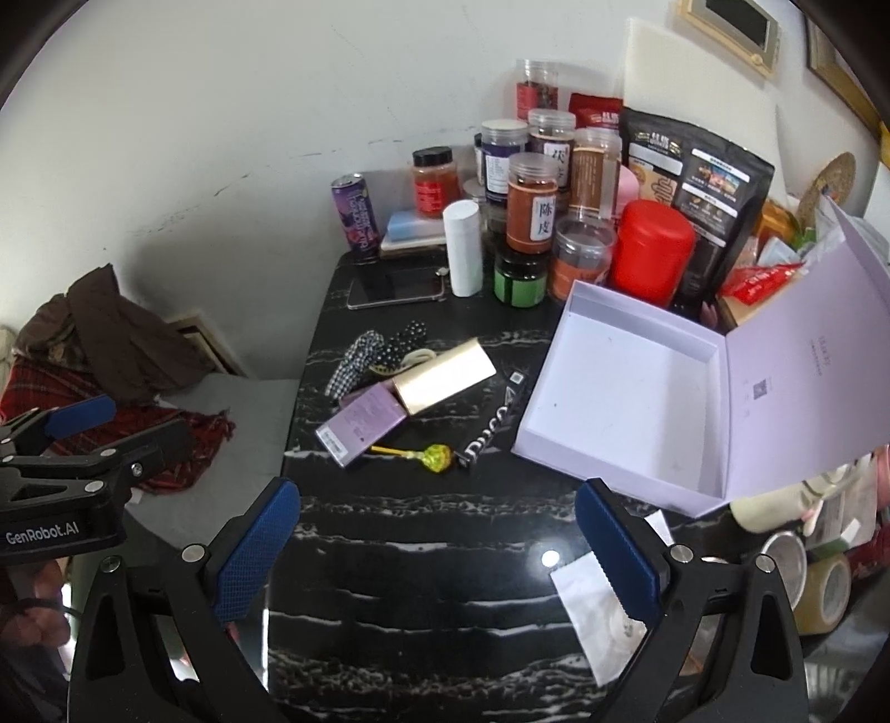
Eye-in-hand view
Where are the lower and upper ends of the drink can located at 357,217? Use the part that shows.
369,260 and 345,175
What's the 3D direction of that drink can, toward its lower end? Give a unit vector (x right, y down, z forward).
[0.10, 0.62, 0.78]
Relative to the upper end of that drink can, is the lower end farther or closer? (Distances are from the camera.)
farther
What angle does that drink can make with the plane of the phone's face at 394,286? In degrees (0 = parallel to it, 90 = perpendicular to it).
89 deg
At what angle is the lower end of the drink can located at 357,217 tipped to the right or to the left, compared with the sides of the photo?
right by 16 deg
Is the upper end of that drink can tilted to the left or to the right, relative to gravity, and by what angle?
right by 1 deg
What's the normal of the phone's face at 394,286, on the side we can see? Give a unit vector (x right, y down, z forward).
[-0.10, -0.61, -0.78]
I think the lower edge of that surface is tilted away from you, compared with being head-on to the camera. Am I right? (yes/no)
no
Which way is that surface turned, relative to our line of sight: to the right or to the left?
left
